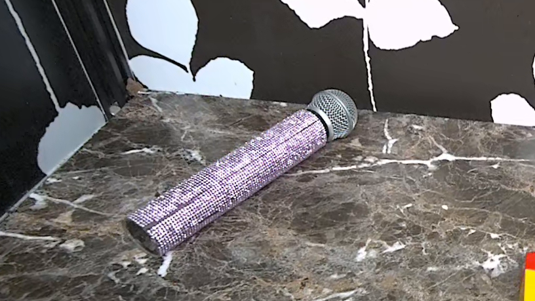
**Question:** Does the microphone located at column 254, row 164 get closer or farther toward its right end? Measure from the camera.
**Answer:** Farther.

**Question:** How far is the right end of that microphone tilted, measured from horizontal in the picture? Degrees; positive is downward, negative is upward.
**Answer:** -34

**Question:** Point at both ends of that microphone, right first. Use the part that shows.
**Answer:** column 351, row 99 and column 138, row 242

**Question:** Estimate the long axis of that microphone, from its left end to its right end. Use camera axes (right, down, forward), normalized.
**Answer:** x=0.71, y=-0.51, z=0.49

